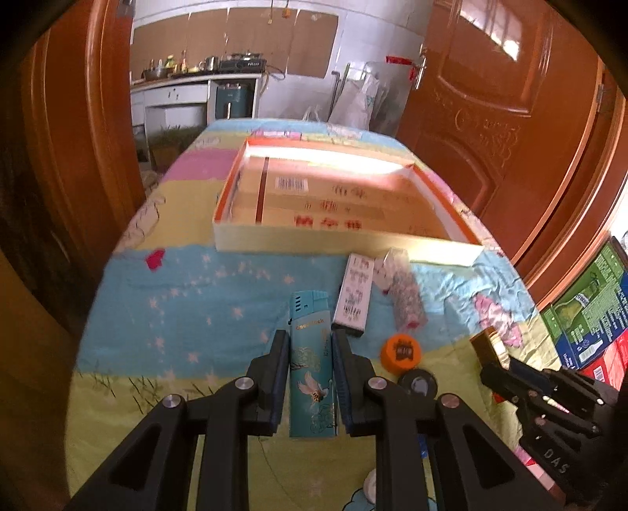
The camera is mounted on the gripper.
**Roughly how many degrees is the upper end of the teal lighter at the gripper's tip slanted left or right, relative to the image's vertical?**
left by 1 degree

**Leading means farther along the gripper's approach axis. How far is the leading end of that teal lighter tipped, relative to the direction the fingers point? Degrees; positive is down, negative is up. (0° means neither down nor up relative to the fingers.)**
-39

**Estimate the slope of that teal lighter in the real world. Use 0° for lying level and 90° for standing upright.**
4 degrees

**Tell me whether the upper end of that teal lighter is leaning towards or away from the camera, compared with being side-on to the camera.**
away

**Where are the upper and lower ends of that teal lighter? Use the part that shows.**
[309, 290] and [312, 437]

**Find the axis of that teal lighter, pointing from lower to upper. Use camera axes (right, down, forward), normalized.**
x=-0.03, y=-0.76, z=0.65

